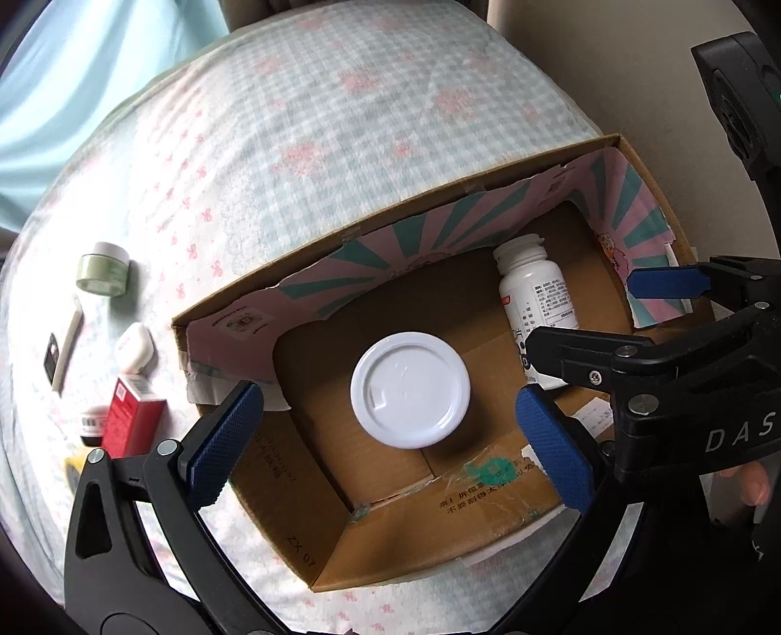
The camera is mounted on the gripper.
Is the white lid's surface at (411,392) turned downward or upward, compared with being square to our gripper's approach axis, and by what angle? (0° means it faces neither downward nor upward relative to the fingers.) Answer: 28° upward.
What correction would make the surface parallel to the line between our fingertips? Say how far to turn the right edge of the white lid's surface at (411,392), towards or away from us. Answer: 0°.
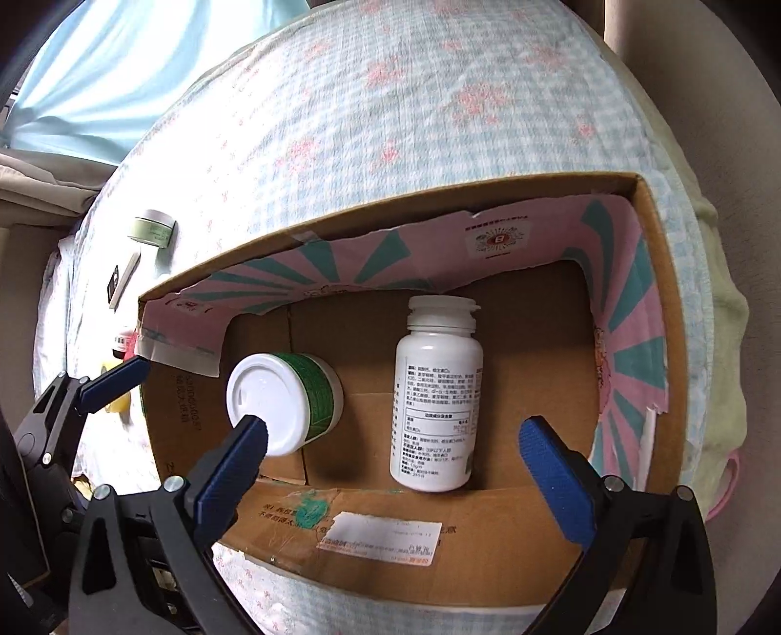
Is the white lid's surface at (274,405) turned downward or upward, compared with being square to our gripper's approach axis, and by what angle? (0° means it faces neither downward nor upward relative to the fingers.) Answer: 18° upward.
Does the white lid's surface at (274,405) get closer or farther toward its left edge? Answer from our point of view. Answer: Farther.
